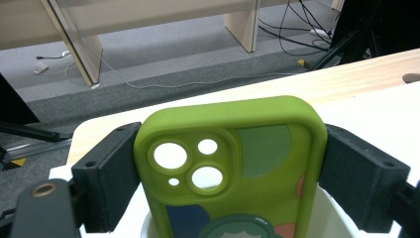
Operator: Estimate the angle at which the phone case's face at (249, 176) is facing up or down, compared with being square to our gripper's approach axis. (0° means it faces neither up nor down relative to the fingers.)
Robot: 5 degrees down
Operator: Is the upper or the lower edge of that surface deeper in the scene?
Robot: lower
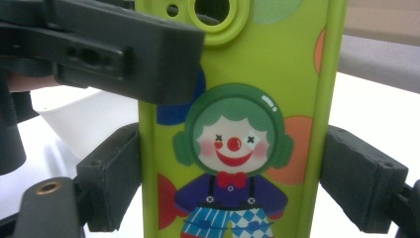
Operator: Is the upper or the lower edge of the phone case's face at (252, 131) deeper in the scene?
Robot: lower
